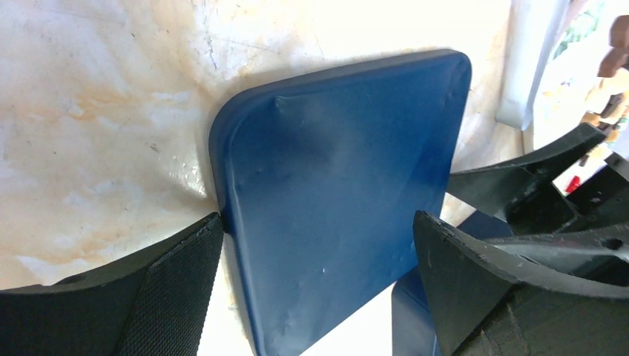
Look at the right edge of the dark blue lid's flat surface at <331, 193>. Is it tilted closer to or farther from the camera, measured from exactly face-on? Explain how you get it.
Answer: Normal (right, down, forward): (0.60, 0.40, -0.69)
Result: farther
